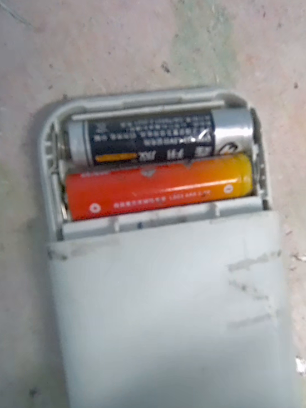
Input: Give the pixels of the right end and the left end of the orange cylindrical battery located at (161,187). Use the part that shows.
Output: (252,174) and (67,200)
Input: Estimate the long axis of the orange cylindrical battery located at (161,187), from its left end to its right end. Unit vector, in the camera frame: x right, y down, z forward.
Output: [0.99, -0.14, -0.01]
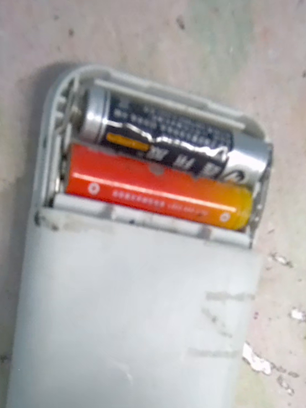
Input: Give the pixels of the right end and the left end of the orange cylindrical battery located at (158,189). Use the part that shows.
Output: (251,214) and (68,166)
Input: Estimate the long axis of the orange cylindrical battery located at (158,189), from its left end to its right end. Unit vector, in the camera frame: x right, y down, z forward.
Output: [0.93, 0.23, 0.29]
